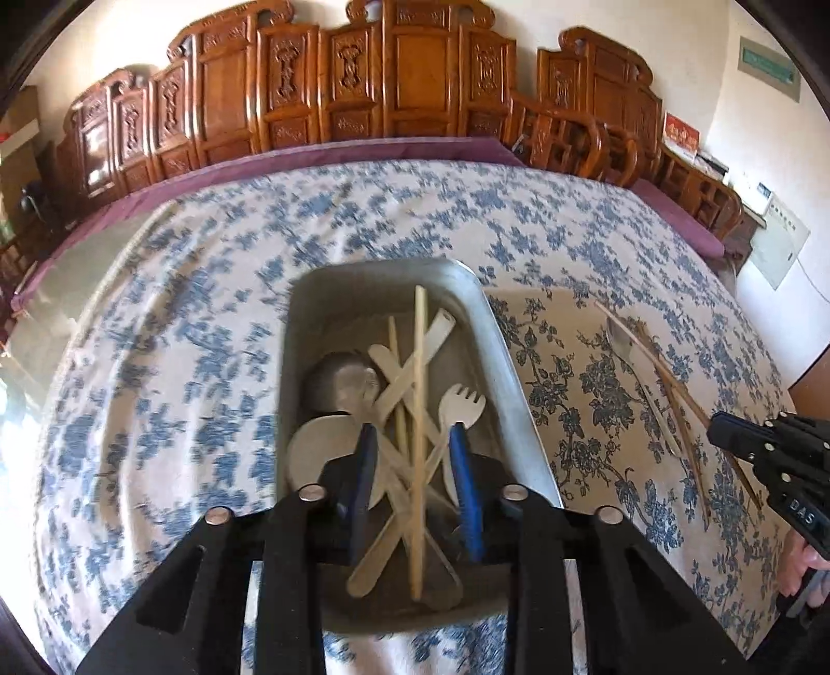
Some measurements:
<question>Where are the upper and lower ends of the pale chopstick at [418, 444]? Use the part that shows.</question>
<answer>[420, 286] and [415, 600]</answer>
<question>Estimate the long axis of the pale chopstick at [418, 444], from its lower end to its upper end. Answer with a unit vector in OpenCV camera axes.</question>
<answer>x=0.02, y=-0.81, z=0.59</answer>
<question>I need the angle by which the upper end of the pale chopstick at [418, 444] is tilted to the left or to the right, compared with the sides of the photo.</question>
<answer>1 deg right.</answer>
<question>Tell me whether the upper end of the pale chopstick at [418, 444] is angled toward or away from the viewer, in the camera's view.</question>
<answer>Away.</answer>
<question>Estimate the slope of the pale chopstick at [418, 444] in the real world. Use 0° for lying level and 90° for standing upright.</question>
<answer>4 deg.</answer>
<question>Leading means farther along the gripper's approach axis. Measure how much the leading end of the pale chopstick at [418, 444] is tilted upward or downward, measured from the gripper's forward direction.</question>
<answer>41 deg up.</answer>
